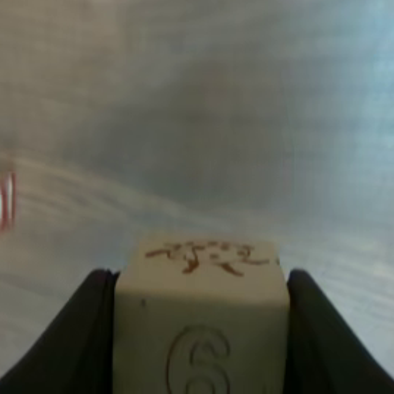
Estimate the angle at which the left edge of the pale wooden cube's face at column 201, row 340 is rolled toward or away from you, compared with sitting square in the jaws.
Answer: Away from me by 3 degrees.
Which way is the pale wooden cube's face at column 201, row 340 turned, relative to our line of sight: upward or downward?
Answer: Downward.
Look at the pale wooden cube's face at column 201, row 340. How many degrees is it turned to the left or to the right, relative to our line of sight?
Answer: To the left by 2 degrees.
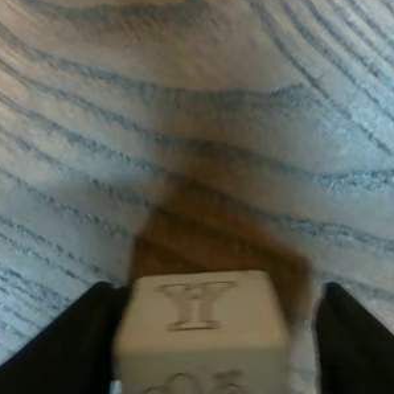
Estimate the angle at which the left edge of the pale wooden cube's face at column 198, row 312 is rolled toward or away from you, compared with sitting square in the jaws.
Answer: Away from me by 2 degrees.
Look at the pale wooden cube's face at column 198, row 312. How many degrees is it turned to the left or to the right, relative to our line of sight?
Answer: To the left by 3 degrees.
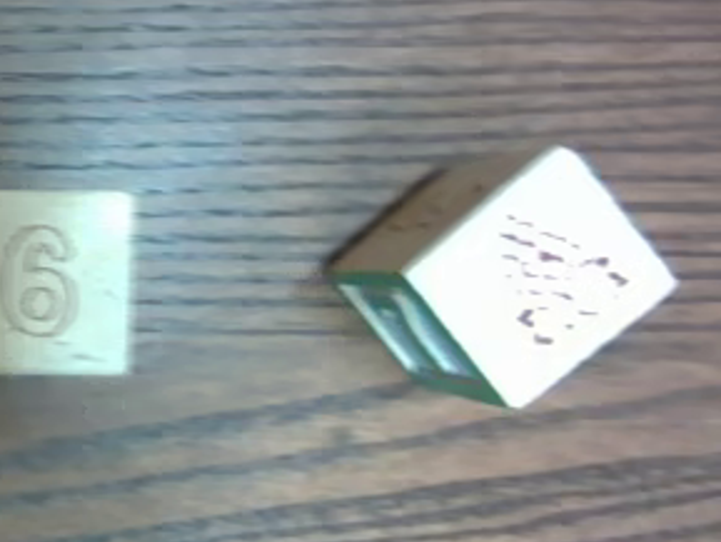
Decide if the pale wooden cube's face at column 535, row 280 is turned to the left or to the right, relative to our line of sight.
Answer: To the right.
